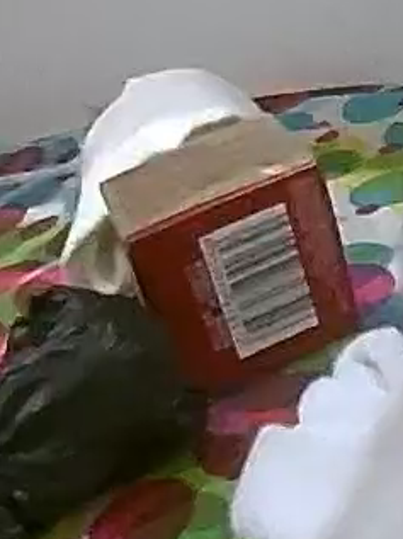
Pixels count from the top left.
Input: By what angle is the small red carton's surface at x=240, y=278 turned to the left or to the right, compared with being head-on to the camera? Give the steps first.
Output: Normal (right, down, forward): [0.15, 0.37, -0.92]
Result: To the right by 11 degrees
